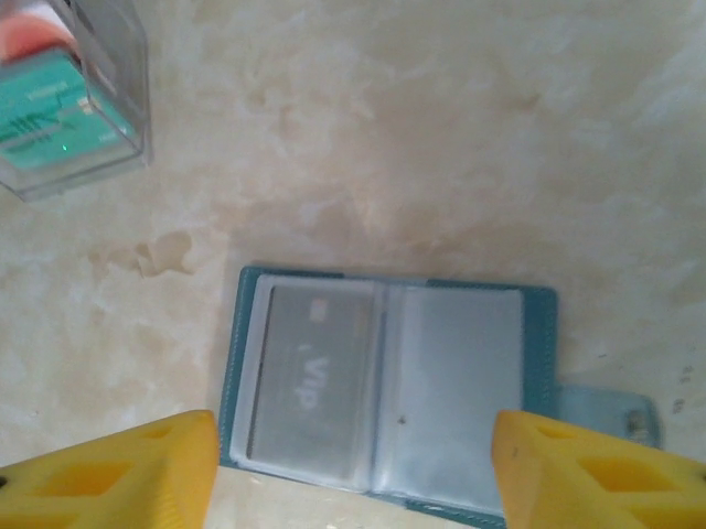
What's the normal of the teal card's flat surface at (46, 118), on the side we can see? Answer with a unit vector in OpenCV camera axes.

x=0.01, y=0.78, z=-0.63

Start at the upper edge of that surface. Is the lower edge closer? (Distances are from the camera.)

no

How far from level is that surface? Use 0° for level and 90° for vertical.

63 degrees

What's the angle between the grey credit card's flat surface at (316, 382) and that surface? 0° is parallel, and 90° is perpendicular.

63 degrees

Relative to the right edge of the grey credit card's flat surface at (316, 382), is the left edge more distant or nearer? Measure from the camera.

more distant

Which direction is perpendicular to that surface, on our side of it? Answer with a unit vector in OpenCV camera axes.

x=-0.23, y=-0.19, z=-0.95

